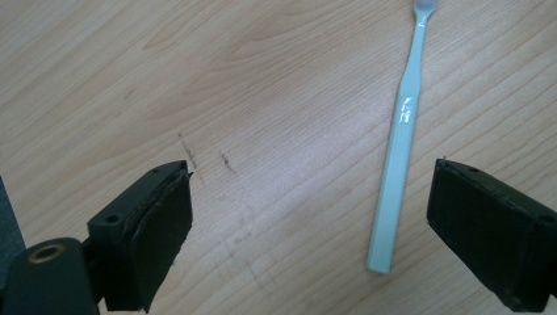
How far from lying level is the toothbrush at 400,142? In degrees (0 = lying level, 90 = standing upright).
1°.
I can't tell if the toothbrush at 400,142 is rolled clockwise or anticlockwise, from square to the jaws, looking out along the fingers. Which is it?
Clockwise.
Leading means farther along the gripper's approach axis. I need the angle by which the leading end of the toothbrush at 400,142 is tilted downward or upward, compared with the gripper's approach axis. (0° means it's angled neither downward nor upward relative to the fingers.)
64° upward.
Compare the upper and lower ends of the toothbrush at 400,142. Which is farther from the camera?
The upper end.
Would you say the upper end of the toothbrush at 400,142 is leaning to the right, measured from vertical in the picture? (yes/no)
Yes.
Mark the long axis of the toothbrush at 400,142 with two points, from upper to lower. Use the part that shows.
424,0 and 377,271
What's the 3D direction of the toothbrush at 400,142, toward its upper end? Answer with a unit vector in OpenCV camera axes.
x=0.23, y=-0.96, z=0.14
